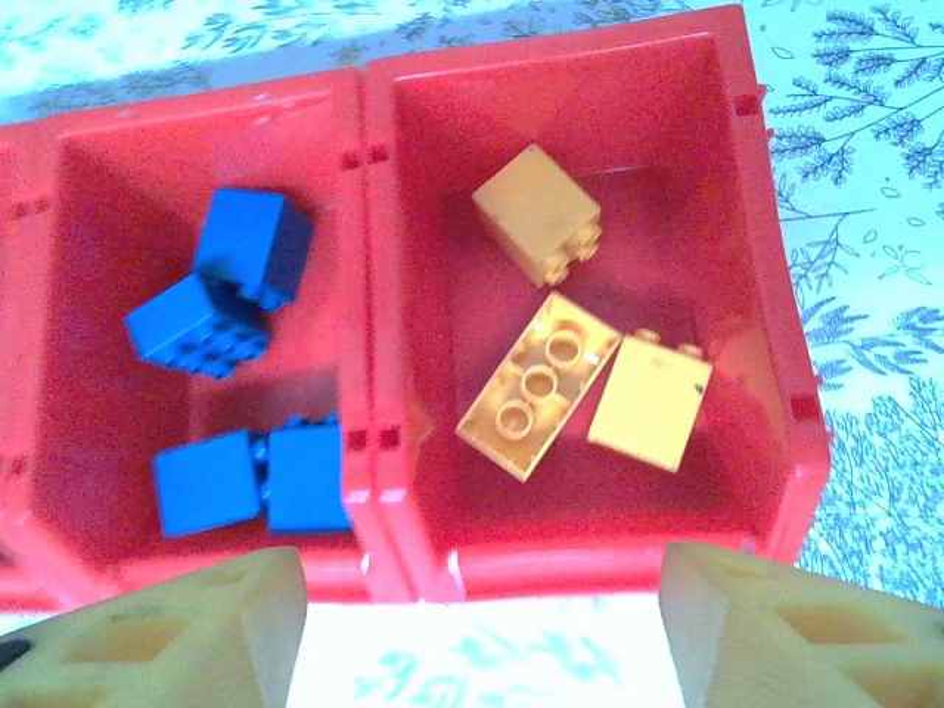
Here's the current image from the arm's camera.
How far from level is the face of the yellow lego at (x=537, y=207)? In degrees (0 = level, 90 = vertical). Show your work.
Normal (right, down, forward): (-0.14, -0.17, -0.98)
Up: (-0.15, -0.18, -0.97)
Result: 1 degree
